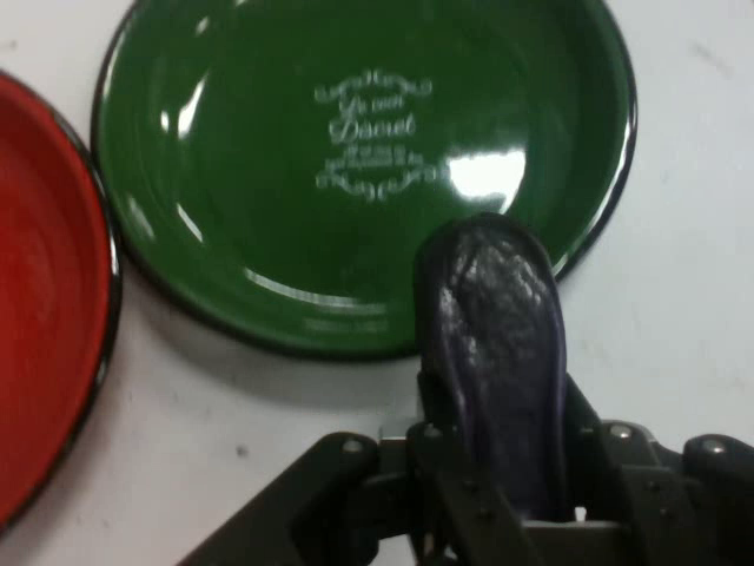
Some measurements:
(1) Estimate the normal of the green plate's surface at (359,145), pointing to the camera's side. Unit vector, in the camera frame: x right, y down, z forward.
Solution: [-0.03, -0.28, -0.96]
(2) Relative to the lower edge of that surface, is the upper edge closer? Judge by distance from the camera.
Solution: no
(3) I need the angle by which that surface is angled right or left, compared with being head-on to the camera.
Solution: 4° left
